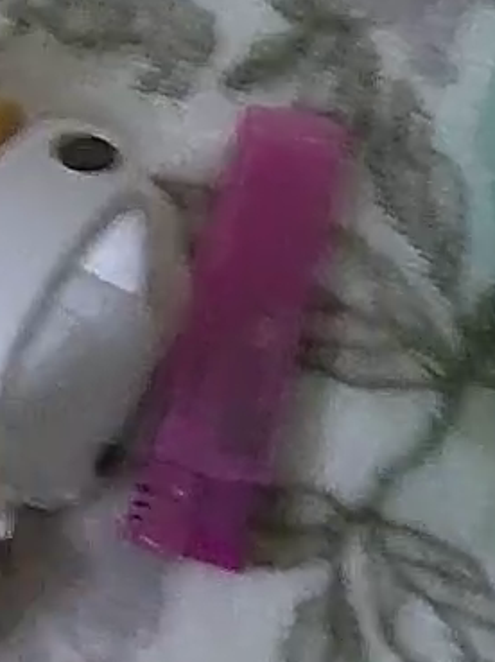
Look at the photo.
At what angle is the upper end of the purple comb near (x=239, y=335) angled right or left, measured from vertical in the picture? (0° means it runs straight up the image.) 16 degrees right
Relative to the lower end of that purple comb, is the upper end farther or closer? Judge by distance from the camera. farther
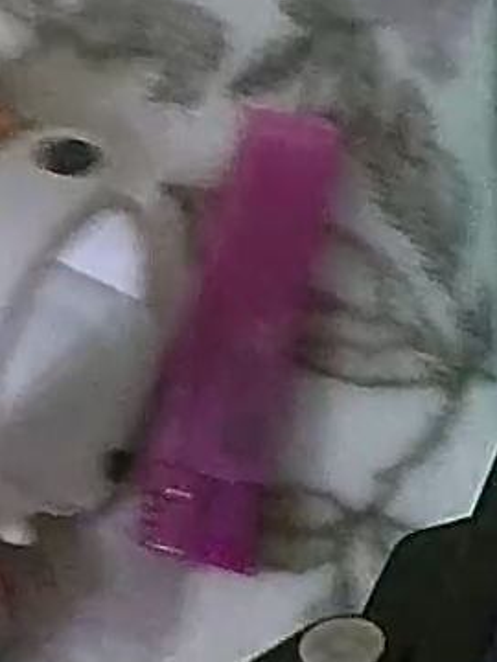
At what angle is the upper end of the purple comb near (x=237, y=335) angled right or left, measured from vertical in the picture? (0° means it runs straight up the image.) 14 degrees right
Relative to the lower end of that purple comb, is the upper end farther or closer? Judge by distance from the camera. farther
